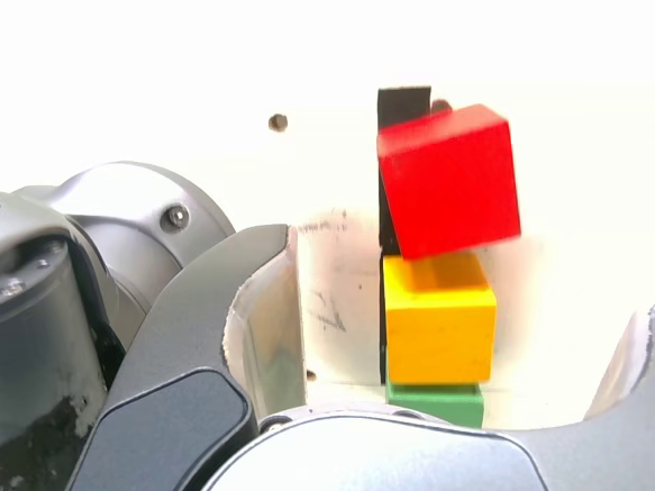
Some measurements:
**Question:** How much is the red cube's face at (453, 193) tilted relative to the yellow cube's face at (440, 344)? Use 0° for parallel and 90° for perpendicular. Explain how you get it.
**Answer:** Normal (right, down, forward): (-0.09, 0.41, -0.91)
Other normal: (-0.08, 0.42, -0.90)
Result: 1°.

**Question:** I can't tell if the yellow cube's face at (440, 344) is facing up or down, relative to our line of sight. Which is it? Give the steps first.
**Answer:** Normal (right, down, forward): (-0.08, 0.42, -0.90)
Result: Down.

